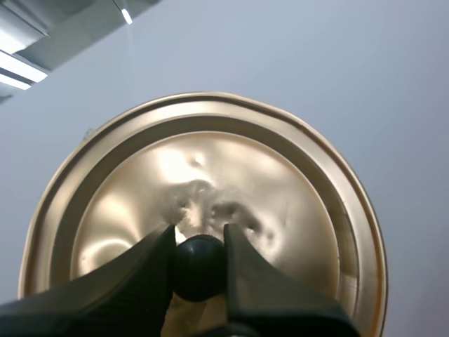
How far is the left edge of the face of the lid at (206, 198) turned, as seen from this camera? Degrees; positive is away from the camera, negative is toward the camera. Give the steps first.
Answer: Normal (right, down, forward): x=-0.05, y=-0.14, z=-0.99
Result: 7
